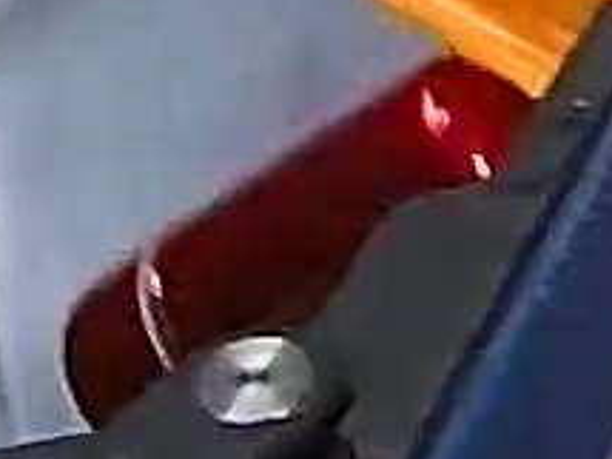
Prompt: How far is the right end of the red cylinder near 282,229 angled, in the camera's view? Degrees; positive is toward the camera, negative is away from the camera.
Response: 37

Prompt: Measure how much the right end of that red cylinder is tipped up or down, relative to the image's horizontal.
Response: 36° up.

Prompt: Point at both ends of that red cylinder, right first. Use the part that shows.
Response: 505,70 and 62,386

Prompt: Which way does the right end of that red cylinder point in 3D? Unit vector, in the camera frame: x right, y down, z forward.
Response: x=0.67, y=-0.48, z=-0.57

